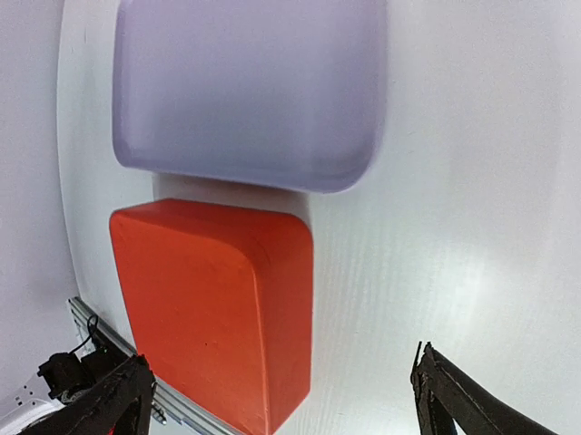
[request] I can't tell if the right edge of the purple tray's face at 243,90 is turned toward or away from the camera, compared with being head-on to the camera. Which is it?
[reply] toward
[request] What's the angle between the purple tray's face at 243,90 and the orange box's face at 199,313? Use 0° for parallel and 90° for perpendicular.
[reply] 1 deg
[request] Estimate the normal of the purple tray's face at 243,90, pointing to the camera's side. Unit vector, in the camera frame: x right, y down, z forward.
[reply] [-0.53, 0.24, -0.81]
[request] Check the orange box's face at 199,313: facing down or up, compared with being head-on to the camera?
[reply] down
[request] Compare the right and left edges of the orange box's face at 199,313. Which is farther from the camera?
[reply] left
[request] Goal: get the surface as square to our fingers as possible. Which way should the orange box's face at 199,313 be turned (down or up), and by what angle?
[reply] turn it down by 12 deg
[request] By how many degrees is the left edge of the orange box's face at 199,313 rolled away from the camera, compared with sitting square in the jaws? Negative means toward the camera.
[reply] 34
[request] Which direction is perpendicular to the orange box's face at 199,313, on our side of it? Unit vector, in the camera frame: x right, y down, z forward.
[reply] [-0.53, 0.22, -0.82]
